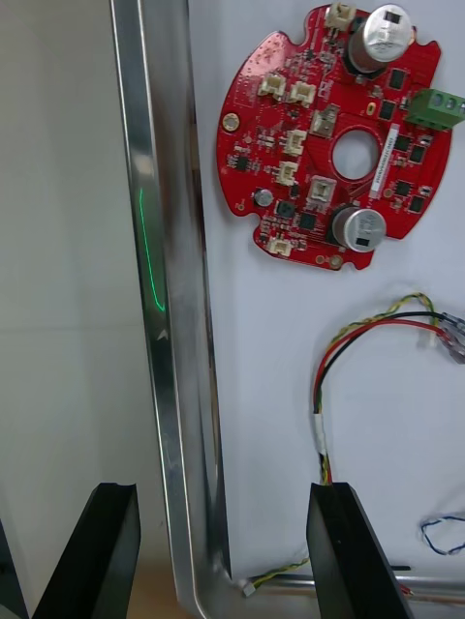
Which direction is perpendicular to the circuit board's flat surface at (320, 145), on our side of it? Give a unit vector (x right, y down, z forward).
x=0.07, y=0.31, z=-0.95
